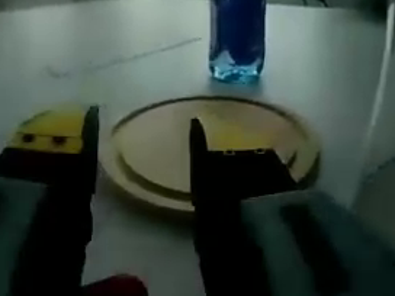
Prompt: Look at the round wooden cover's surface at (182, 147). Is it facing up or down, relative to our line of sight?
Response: up

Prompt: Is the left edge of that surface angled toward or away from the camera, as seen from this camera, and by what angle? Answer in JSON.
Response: {"direction": "toward", "degrees": 1}

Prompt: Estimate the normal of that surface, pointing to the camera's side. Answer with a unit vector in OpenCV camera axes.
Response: (0.02, -0.82, -0.58)

